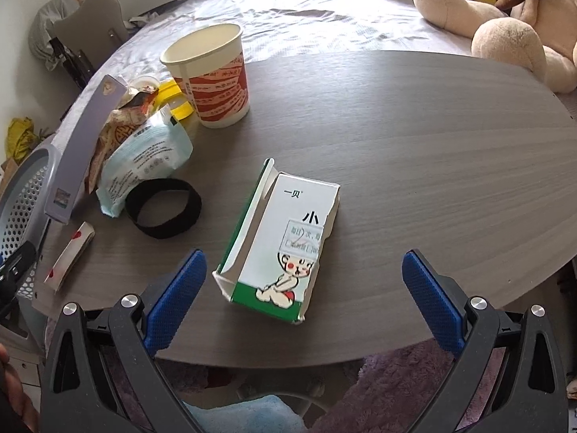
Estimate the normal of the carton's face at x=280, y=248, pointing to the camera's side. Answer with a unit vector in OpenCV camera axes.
x=-0.12, y=-0.41, z=-0.90
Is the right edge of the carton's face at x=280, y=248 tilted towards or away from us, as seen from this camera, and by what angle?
9 degrees towards us
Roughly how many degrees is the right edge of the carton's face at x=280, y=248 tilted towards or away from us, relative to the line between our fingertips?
4 degrees towards us
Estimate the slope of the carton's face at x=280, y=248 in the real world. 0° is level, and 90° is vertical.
1 degree
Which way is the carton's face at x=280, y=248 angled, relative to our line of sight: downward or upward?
Upward
